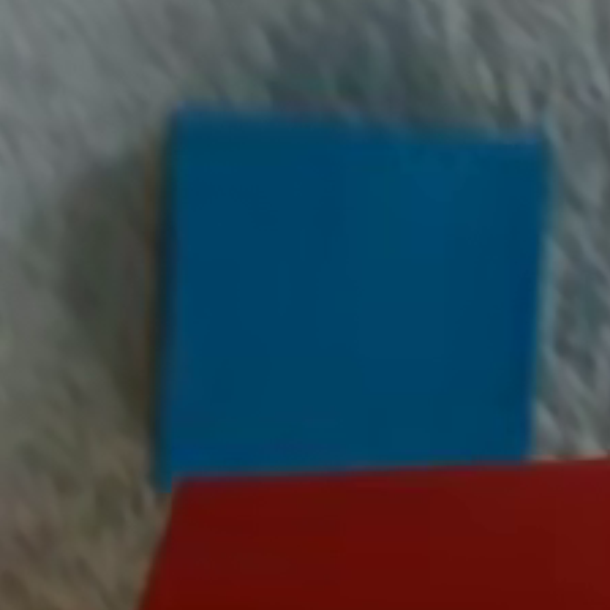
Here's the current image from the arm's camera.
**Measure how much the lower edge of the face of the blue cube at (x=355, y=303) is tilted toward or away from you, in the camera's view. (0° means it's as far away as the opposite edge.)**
3 deg away.

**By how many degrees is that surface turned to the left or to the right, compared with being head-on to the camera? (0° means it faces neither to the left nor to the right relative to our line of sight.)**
8 deg right.

